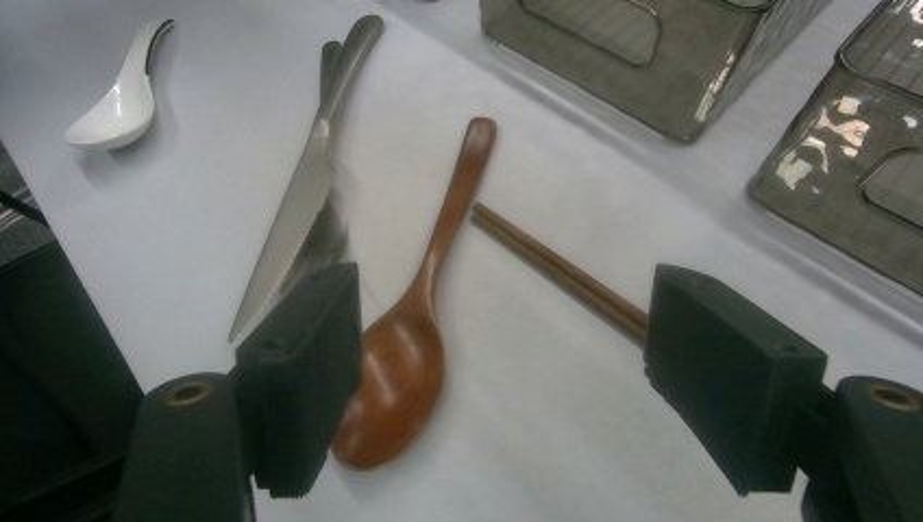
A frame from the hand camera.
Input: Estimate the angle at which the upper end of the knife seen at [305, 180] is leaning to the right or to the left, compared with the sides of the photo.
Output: right by 18°
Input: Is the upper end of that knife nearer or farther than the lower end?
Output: farther
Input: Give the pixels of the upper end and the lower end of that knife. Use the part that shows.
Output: [362, 8] and [251, 346]
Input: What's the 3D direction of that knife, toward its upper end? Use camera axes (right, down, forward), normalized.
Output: (0.05, -0.82, 0.57)
